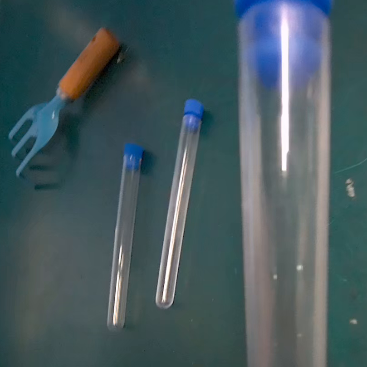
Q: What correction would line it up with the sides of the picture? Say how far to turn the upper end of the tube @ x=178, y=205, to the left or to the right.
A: Turn it left by 9°
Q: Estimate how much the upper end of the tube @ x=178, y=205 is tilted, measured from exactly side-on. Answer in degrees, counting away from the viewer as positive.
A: 11
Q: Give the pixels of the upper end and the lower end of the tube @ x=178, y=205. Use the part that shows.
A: x=194, y=99 and x=162, y=308
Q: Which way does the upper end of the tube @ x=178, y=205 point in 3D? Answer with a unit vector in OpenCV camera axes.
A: [0.17, -0.96, 0.24]
